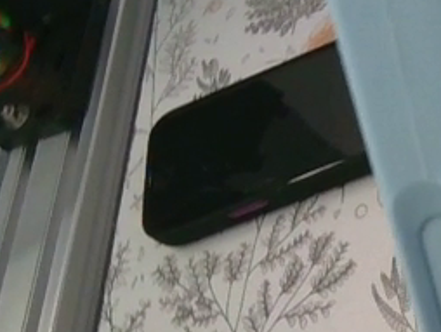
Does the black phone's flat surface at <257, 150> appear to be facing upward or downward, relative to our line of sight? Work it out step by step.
Normal (right, down, forward): [-0.61, -0.48, -0.63]
Result: Up.
